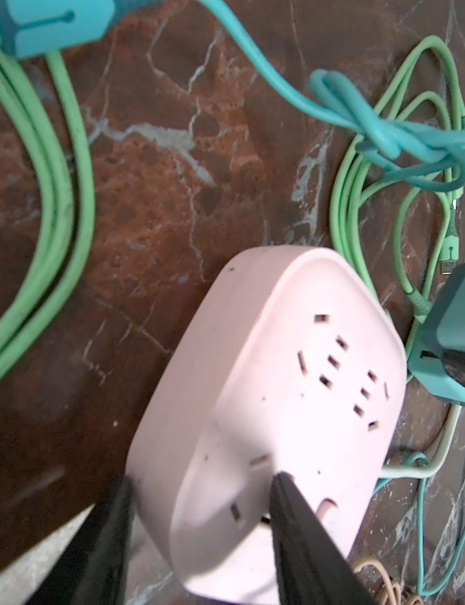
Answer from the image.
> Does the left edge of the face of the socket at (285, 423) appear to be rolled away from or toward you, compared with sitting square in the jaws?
Toward.
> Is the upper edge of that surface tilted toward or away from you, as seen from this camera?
Toward.
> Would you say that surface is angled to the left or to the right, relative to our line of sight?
Right.
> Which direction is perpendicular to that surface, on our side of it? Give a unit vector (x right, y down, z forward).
(0.64, 0.12, -0.76)
